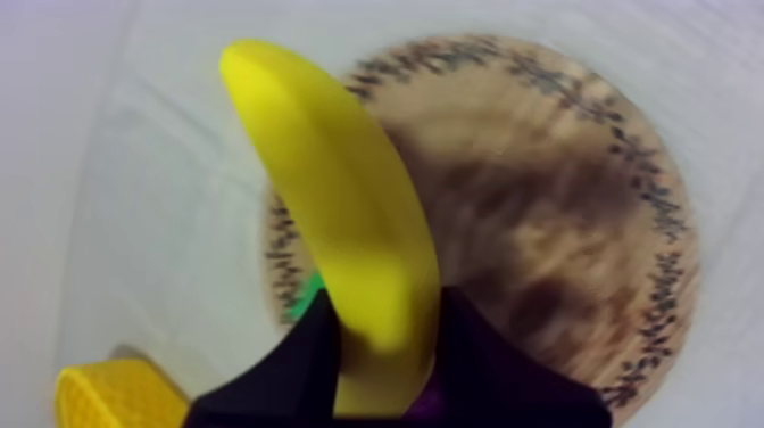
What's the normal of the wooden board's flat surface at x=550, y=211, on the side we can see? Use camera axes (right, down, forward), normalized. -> x=-0.37, y=0.12, z=-0.92
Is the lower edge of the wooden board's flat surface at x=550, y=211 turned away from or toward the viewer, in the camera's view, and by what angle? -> 6° away from the viewer
